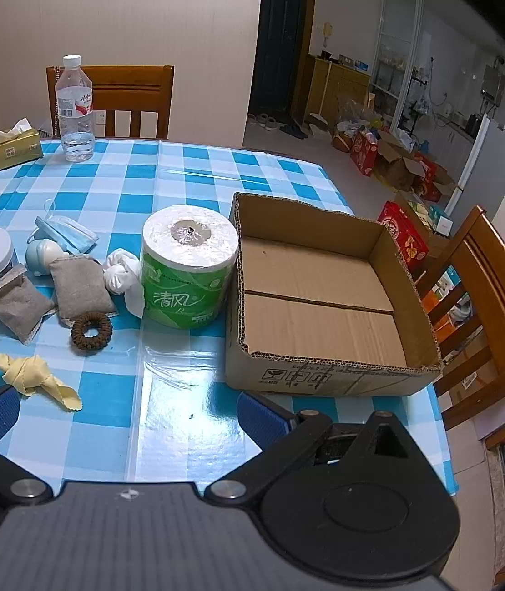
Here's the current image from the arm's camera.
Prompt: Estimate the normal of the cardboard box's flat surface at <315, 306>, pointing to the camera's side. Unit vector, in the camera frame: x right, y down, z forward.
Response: (0.25, -0.66, -0.71)

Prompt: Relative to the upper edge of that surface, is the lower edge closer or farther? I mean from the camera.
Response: closer

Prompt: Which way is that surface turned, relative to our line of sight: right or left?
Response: right

